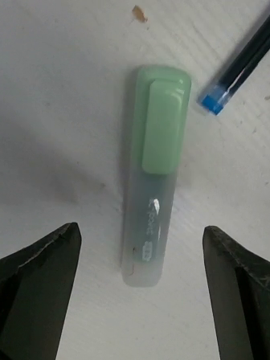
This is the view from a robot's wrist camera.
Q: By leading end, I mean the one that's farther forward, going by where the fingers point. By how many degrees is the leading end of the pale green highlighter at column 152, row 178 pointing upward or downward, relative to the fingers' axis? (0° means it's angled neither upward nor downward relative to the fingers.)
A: 69 degrees upward
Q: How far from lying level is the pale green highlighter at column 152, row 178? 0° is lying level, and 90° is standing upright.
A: 2 degrees
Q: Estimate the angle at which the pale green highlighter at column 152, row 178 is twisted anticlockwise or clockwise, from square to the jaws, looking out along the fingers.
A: 7 degrees clockwise
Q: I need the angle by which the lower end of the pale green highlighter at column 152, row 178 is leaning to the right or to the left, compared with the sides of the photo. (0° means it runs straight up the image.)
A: 7 degrees to the left
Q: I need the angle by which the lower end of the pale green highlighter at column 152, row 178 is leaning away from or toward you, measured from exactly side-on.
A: 29 degrees away from me
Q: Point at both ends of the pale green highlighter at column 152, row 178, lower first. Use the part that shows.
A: column 138, row 286 and column 167, row 67
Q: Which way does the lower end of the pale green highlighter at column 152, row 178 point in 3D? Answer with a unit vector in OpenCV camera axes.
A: [-0.09, 0.89, 0.45]
